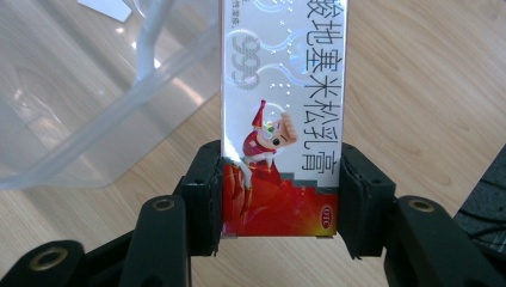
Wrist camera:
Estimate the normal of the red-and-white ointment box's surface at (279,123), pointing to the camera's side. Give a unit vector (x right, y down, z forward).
x=-0.01, y=0.06, z=-1.00
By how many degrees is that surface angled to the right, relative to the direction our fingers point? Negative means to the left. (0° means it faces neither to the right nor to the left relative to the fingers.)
-1
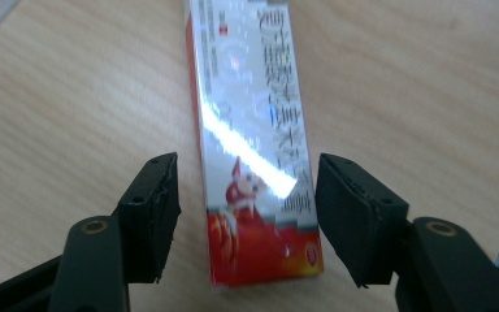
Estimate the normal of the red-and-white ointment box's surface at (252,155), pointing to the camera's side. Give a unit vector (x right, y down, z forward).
x=0.15, y=-0.15, z=-0.98
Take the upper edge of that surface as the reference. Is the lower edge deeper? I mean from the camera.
no
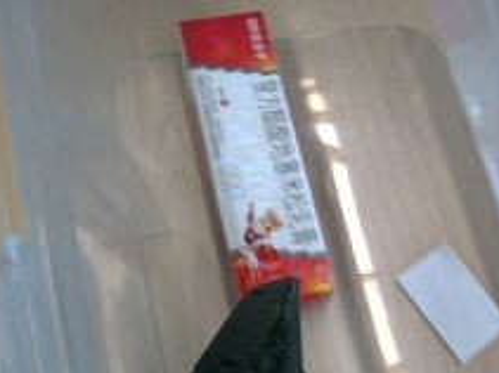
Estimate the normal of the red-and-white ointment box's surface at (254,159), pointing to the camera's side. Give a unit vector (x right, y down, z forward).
x=-0.10, y=-0.40, z=-0.91
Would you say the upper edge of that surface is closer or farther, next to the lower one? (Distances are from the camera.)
farther
